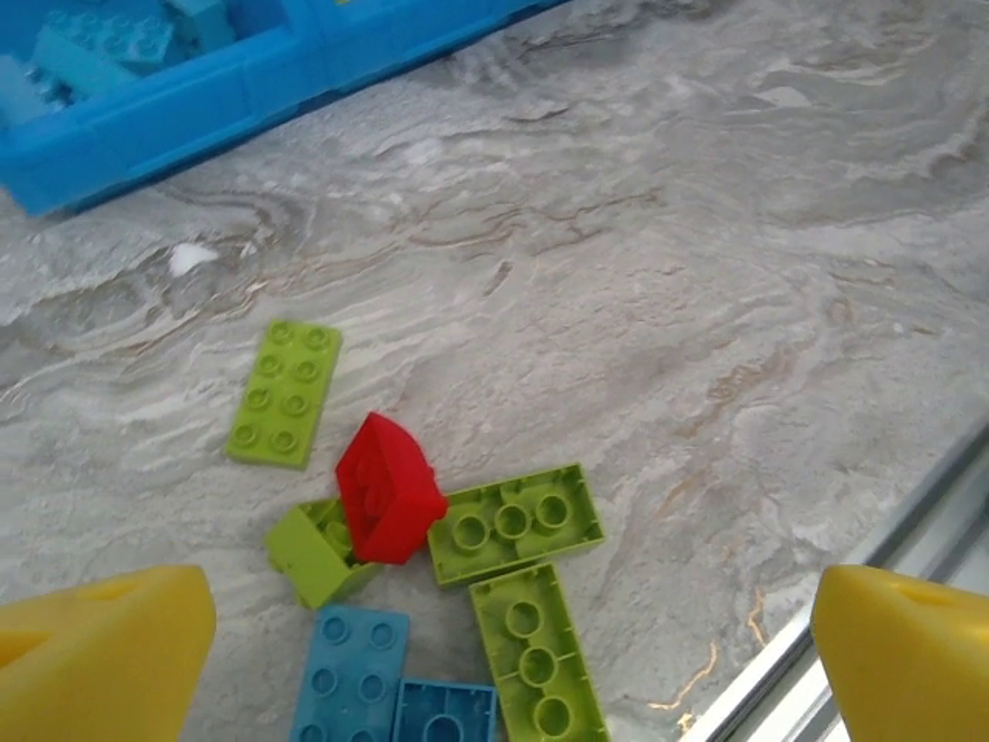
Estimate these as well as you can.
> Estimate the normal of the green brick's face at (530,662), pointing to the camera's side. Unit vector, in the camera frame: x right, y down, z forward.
(0.06, -0.47, -0.88)
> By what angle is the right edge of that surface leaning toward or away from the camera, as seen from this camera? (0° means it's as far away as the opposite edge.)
7° away
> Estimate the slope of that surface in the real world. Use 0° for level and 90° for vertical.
2°
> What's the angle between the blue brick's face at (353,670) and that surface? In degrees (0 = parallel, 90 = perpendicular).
0°
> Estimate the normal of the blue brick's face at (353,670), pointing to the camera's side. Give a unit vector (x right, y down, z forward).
(0.06, -0.47, -0.88)
